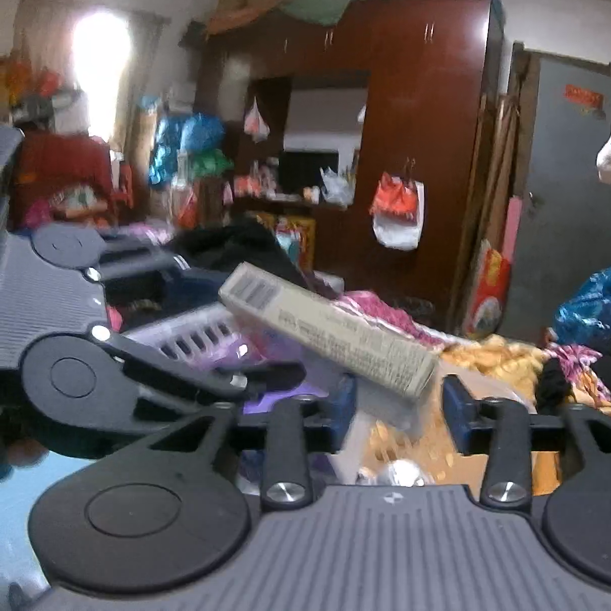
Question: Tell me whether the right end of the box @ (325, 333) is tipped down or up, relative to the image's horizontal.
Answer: down

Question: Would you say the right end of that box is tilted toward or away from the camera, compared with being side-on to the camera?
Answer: toward the camera

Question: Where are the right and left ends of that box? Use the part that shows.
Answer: (430, 380) and (223, 282)

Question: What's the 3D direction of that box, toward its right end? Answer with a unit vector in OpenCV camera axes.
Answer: (0.73, 0.32, -0.60)

